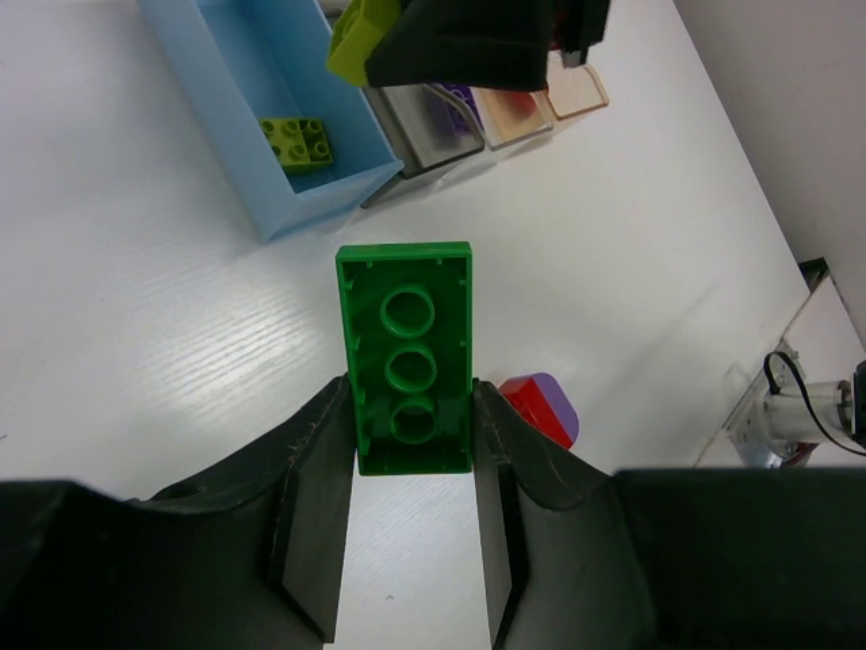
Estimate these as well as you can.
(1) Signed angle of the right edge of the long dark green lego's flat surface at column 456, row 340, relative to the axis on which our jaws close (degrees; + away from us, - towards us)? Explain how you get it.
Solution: Normal (right, down, forward): x=-0.01, y=0.37, z=-0.93
Line between the fingertips: x=1.00, y=-0.01, z=-0.01
Result: 0
